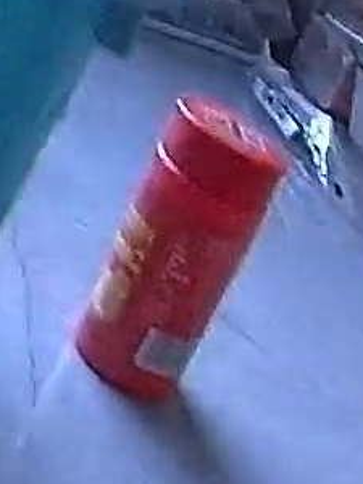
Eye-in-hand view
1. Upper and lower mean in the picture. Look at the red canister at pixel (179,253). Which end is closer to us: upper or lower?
the upper end
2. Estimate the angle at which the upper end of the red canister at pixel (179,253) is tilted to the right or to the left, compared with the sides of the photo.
to the right by 25 degrees
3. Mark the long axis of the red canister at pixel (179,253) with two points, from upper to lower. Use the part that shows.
(240,114) and (111,389)
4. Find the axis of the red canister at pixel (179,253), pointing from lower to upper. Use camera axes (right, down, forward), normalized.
x=0.45, y=-0.85, z=-0.28
